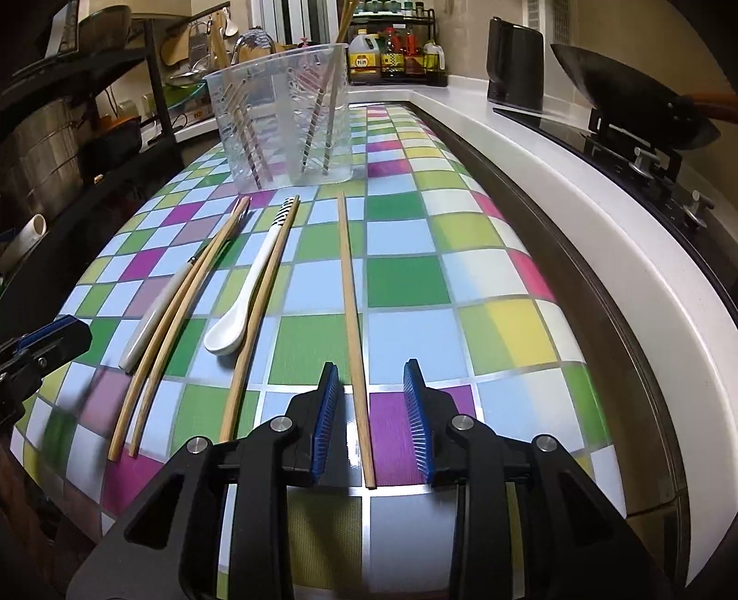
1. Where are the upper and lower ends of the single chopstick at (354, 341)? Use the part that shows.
(340, 192) and (371, 489)
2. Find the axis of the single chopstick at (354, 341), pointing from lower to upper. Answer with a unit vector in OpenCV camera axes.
x=-0.11, y=-0.72, z=0.68
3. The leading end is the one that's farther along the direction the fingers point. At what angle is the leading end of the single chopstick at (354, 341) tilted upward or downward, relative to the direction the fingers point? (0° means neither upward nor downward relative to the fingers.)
Up by 32°
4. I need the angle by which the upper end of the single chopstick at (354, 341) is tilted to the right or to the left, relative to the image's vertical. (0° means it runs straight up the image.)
Left by 6°
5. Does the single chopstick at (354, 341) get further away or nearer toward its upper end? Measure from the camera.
Further away
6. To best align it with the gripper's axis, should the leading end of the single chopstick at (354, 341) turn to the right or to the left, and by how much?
Turn it right by 8°
